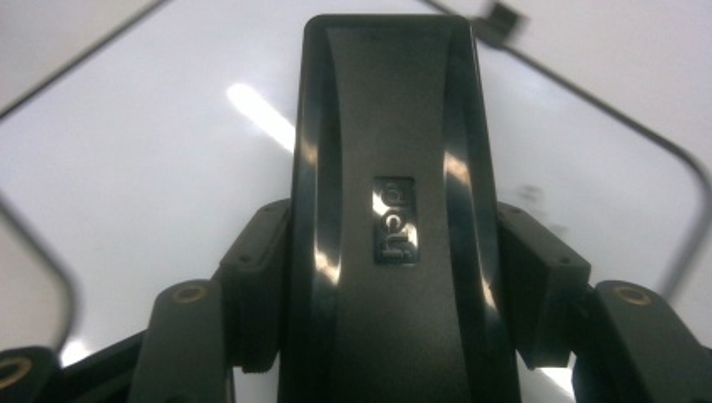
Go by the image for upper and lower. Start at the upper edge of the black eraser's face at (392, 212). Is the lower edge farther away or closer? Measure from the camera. closer
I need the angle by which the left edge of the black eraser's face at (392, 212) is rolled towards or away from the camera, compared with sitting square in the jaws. 2° away
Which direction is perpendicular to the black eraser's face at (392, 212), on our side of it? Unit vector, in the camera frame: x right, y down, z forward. (-0.03, -0.25, -0.97)
